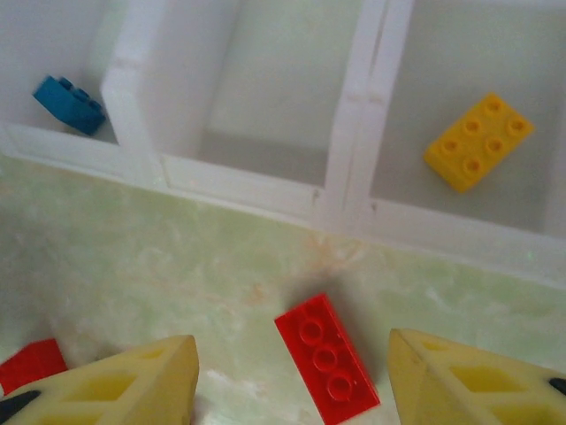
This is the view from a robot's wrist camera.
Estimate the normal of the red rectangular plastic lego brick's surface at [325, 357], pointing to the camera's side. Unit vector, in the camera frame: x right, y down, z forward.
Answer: (-0.21, -0.17, -0.96)
